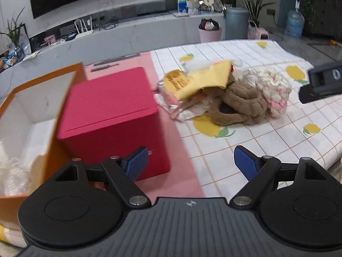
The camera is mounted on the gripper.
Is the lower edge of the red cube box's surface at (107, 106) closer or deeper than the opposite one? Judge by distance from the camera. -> Closer
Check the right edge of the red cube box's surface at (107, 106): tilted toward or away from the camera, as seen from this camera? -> Toward
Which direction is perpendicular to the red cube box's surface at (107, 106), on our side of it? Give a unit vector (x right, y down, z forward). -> (-0.10, -0.68, -0.73)
